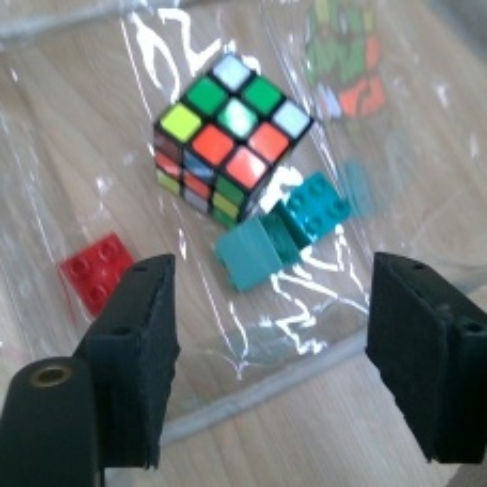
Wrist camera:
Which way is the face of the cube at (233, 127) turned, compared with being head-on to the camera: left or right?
Right.
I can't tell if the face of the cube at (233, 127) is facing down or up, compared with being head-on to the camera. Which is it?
Up.
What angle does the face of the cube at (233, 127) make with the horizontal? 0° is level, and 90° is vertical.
1°.
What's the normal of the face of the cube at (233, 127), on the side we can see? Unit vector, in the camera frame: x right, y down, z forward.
[0.19, -0.26, -0.95]
